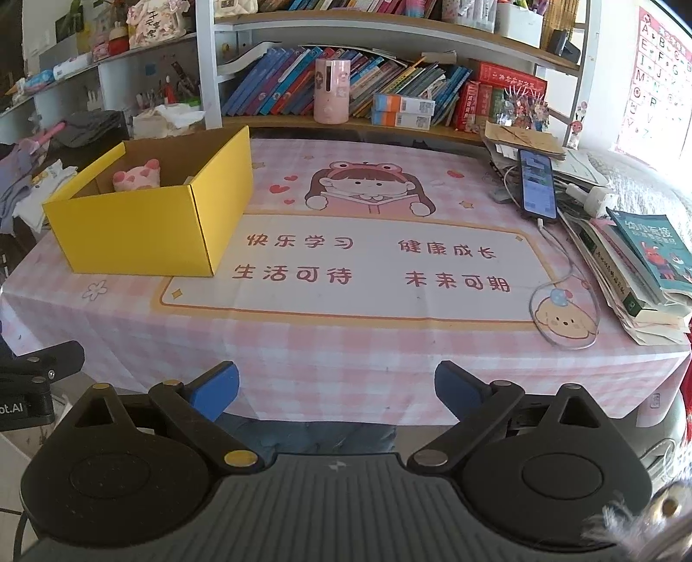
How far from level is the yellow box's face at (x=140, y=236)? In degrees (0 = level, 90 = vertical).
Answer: 89°
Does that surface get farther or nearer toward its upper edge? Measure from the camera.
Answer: Nearer
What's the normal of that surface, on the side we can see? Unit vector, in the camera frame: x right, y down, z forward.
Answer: x=0.00, y=0.69, z=-0.73
